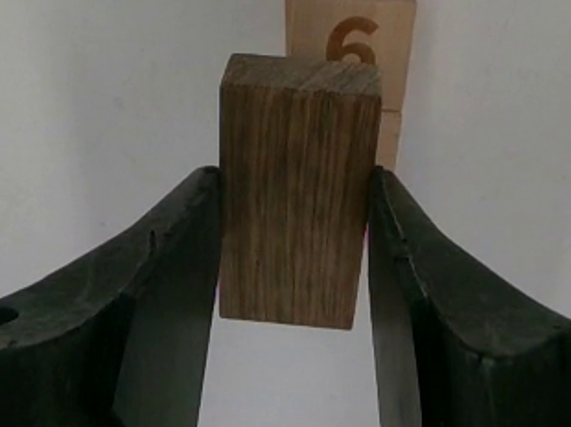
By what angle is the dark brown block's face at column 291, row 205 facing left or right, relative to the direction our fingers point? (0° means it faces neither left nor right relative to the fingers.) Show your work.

Normal (right, down, forward): [-0.11, 0.58, -0.81]
Fingers: [0.04, -0.86, 0.51]
Result: 4 degrees left

